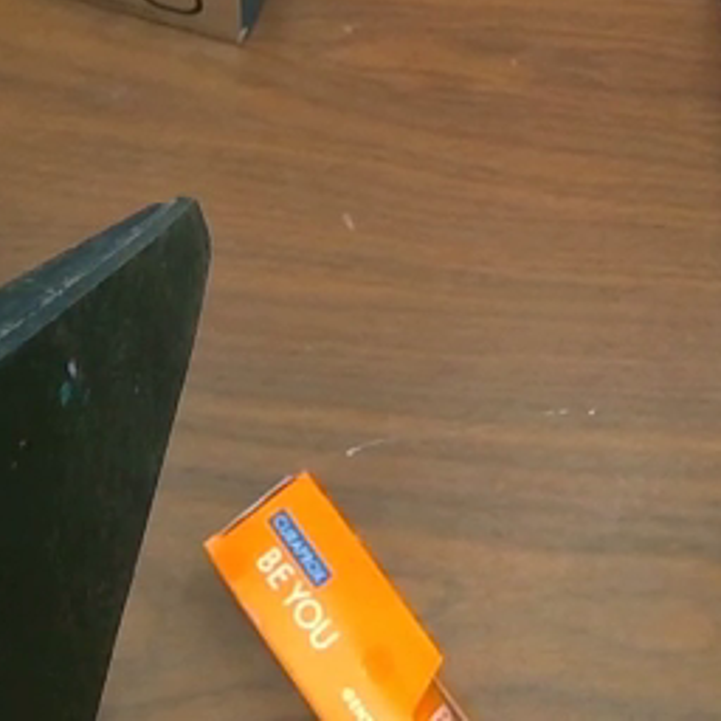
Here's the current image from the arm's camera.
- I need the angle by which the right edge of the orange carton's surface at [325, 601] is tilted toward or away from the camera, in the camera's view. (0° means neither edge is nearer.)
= away from the camera by 4°
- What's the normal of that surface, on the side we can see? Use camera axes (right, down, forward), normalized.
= [0.09, -0.30, -0.95]
